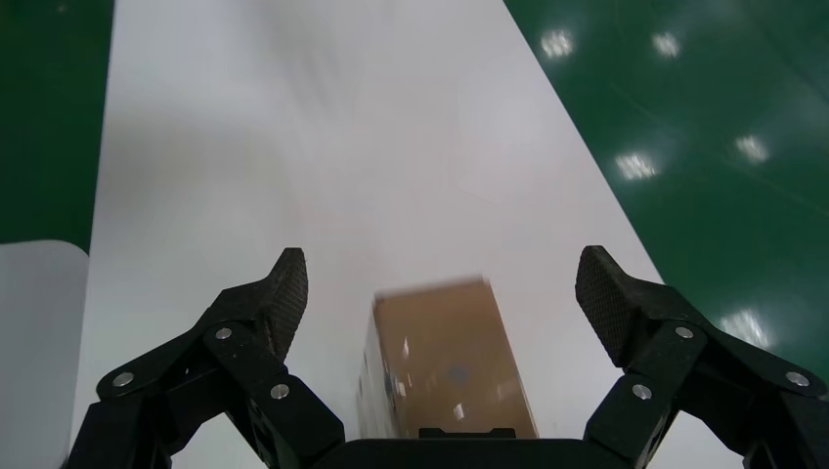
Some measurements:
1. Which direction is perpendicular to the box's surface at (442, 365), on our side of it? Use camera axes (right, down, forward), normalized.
(0.08, -0.48, -0.87)
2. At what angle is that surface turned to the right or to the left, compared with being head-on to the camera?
8° right
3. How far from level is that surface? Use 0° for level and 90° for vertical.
1°
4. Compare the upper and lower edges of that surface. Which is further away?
Upper
